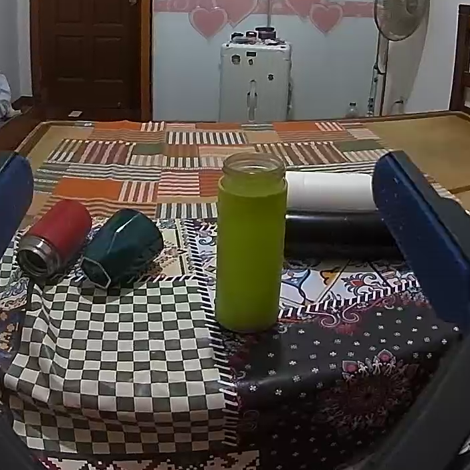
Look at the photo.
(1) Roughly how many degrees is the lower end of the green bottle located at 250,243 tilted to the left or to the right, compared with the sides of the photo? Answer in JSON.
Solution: {"direction": "left", "degrees": 2}
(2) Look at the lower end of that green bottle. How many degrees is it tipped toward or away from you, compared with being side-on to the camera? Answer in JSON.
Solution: {"direction": "away", "degrees": 32}
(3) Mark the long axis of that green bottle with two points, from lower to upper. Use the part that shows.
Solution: 246,332 and 252,153
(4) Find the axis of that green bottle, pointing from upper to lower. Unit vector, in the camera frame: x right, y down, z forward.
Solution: [-0.01, 0.88, 0.48]
